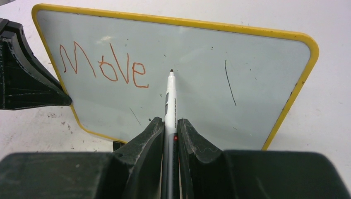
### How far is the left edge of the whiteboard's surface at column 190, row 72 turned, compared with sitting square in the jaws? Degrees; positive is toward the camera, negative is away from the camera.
-18

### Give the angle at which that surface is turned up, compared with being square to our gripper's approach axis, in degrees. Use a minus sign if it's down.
14

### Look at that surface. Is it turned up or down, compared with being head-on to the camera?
down

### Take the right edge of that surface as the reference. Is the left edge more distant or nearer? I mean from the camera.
more distant

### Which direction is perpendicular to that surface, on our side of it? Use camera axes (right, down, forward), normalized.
x=-0.31, y=0.55, z=-0.77

